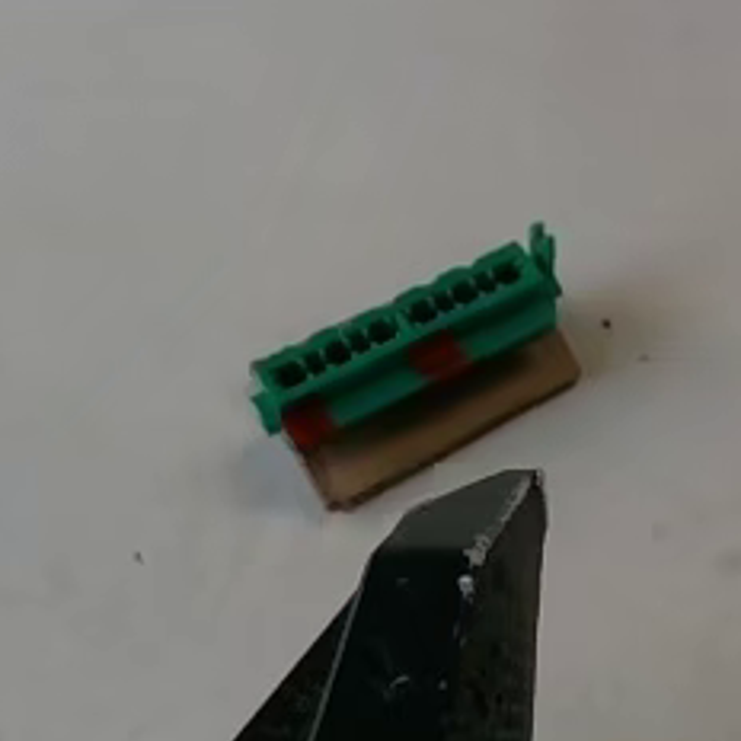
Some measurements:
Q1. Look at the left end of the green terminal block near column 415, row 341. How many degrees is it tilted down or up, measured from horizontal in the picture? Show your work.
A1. Ends: left column 259, row 415; right column 567, row 269
Result: down by 25 degrees

